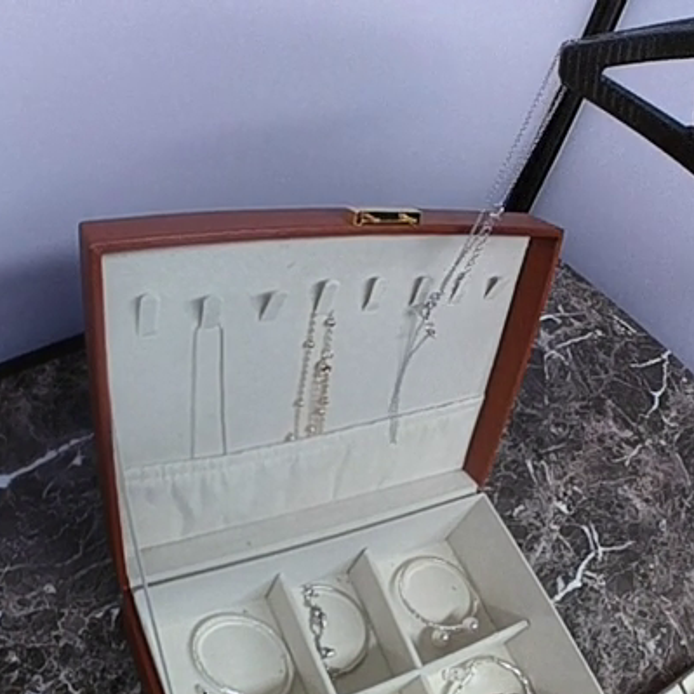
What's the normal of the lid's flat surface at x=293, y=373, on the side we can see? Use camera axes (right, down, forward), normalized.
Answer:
[0.50, 0.46, -0.73]
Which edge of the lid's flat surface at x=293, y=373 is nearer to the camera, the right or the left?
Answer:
left
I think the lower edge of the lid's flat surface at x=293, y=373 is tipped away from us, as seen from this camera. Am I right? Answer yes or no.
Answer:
yes
